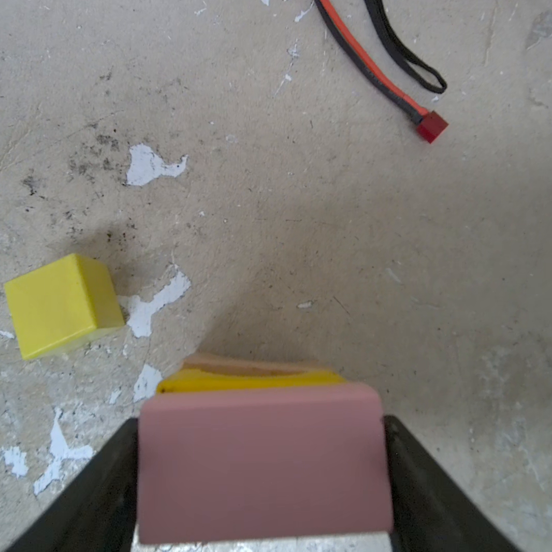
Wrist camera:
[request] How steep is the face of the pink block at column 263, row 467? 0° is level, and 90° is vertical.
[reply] 2°
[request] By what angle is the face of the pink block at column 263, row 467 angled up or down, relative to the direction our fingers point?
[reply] up by 39°
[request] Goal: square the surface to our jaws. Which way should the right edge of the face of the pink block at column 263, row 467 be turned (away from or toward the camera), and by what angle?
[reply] turn it toward the camera by 2°
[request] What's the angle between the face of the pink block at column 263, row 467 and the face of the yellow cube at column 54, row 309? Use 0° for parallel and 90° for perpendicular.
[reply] 3°
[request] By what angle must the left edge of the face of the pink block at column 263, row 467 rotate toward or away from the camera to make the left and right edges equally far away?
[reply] turn it away from the camera by 3°
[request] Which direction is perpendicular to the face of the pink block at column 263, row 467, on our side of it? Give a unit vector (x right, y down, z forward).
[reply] (0.09, -0.12, -0.99)
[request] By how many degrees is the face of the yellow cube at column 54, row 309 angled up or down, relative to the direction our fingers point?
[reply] up by 37°
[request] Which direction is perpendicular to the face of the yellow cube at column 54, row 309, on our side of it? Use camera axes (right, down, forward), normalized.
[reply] (0.05, -0.08, -1.00)
